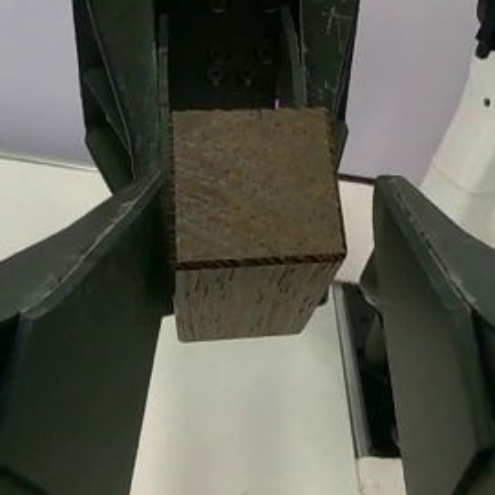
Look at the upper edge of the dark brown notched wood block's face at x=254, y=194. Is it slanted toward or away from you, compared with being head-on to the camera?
Away
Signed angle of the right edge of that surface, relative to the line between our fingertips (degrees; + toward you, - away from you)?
-7
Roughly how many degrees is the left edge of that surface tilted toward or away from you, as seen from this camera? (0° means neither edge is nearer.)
Toward by 5°
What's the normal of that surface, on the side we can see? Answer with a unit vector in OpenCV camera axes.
x=0.06, y=-0.38, z=-0.92
